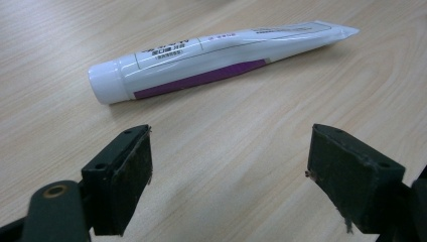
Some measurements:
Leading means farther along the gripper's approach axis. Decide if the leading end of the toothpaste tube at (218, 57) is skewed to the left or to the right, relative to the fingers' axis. right
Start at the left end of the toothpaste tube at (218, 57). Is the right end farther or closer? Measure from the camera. farther
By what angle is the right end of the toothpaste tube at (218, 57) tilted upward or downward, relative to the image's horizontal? up by 14°
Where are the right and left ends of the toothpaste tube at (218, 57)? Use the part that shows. (357, 24) and (92, 88)
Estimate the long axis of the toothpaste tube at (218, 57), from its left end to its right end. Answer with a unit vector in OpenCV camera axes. [0.94, -0.28, 0.18]
